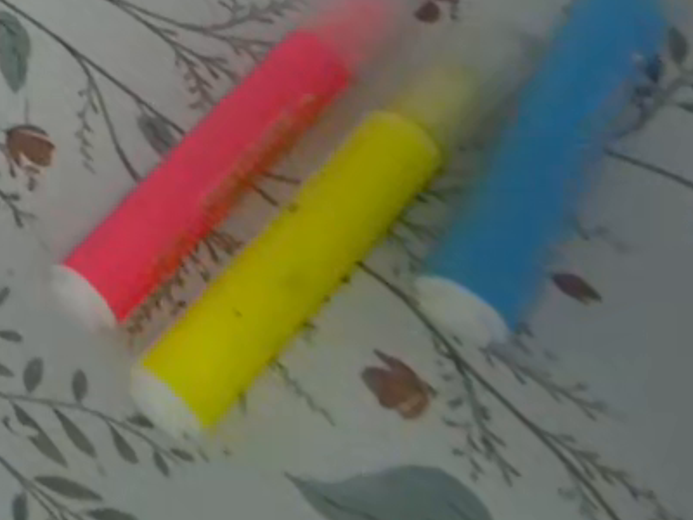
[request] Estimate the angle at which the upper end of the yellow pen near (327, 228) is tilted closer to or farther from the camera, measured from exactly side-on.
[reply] 25° farther
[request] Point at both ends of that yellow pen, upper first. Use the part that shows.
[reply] (510, 26) and (152, 421)
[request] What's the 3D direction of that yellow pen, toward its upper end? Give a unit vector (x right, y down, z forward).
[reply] (0.59, -0.70, 0.41)
